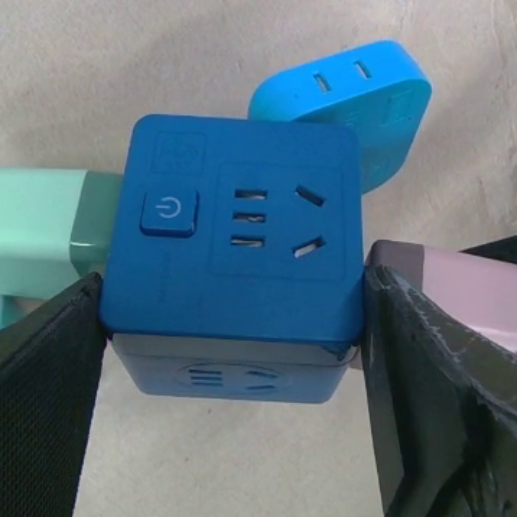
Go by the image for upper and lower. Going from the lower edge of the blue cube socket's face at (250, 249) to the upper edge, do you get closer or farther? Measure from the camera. farther
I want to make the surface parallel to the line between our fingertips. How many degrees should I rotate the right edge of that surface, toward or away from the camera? turn it toward the camera by 3 degrees
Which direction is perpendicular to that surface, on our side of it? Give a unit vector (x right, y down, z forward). (0.04, -0.38, -0.92)
